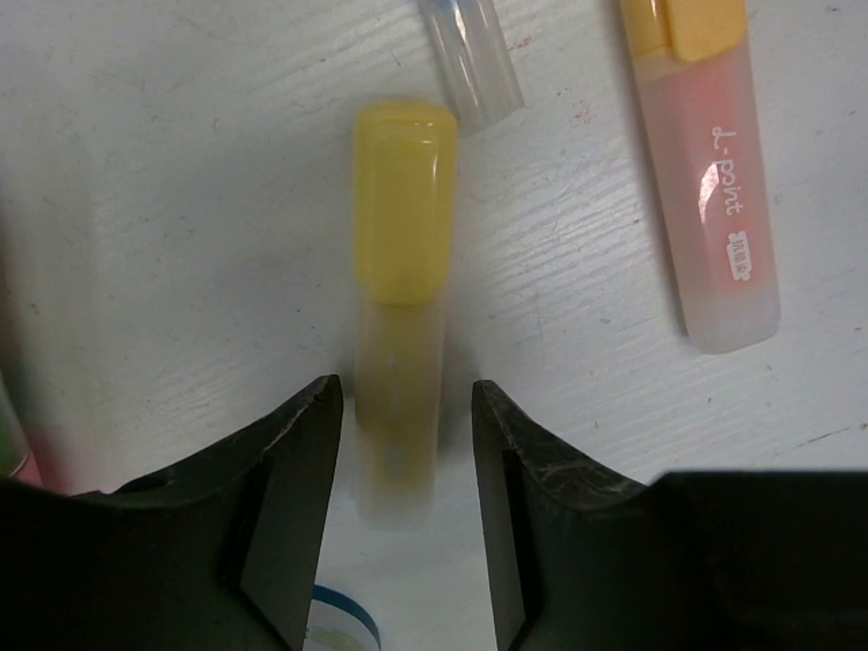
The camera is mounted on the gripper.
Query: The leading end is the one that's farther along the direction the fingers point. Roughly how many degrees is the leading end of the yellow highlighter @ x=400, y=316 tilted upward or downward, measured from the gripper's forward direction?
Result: 63° up
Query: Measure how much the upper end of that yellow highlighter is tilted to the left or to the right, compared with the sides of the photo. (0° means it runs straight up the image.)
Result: 2° right
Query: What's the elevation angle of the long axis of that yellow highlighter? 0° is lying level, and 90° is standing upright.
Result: 2°
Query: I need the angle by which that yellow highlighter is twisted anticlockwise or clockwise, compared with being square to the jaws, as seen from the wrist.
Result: 3° clockwise
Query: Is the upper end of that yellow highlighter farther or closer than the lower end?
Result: closer
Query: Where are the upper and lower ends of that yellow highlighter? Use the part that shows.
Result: x=407, y=102 and x=394, y=526
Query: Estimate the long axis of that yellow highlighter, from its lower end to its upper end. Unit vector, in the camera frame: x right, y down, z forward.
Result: [0.05, -0.92, -0.39]
